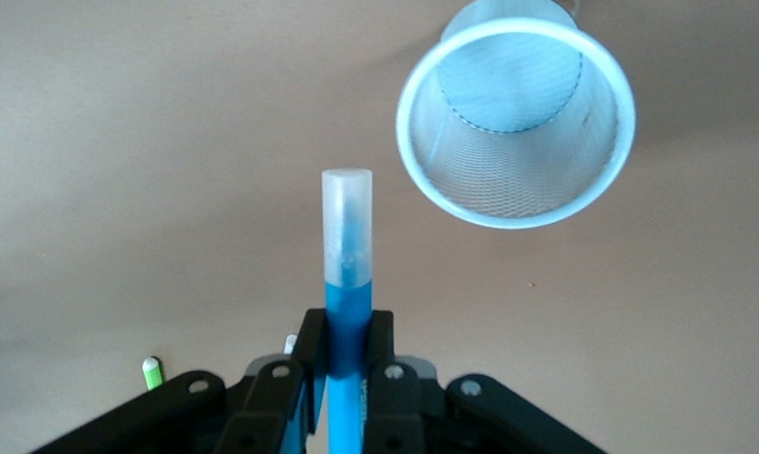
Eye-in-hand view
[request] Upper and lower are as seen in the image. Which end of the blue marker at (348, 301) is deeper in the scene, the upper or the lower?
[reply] lower
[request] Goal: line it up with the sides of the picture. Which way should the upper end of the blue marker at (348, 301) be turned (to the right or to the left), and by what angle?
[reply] 0 deg
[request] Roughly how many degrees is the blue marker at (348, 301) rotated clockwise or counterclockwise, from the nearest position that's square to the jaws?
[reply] 1 deg CW
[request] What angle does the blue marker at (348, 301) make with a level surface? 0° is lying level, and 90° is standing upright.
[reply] 19 deg
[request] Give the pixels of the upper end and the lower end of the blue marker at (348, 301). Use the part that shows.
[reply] (347, 170) and (348, 453)
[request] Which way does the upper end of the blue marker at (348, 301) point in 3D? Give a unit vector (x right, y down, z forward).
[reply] x=0.01, y=-0.95, z=-0.30
